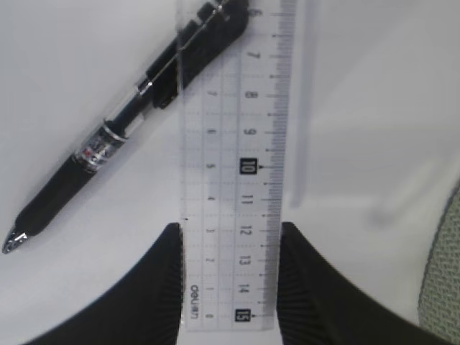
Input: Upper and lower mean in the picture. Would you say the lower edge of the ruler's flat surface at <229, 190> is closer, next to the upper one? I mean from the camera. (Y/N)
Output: N
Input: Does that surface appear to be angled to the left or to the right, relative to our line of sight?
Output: Right
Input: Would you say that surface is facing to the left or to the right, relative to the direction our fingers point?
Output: Right
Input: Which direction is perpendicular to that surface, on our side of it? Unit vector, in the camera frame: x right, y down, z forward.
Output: x=0.18, y=0.30, z=-0.94
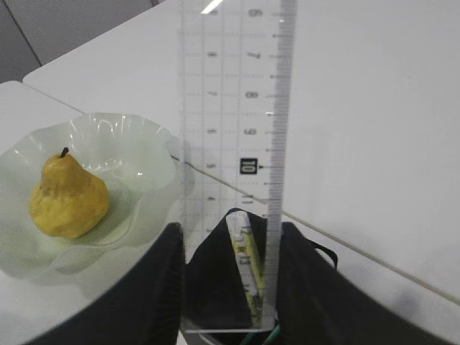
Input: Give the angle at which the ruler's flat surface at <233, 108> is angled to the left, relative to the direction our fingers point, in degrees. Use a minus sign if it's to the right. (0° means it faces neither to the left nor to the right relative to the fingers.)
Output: 2
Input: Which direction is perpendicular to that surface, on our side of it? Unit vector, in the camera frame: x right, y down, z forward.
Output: x=-0.01, y=0.30, z=-0.95
